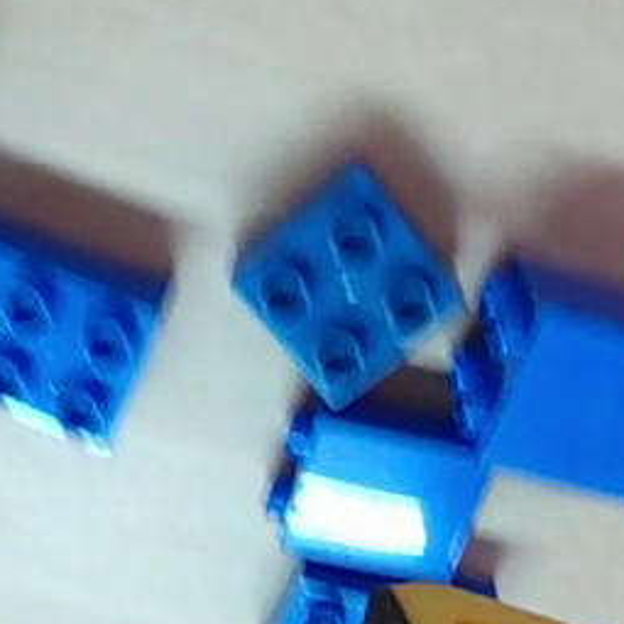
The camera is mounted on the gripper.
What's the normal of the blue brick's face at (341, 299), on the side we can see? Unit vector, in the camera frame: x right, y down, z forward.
(-0.04, 0.36, -0.93)

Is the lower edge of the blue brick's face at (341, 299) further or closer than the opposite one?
Further

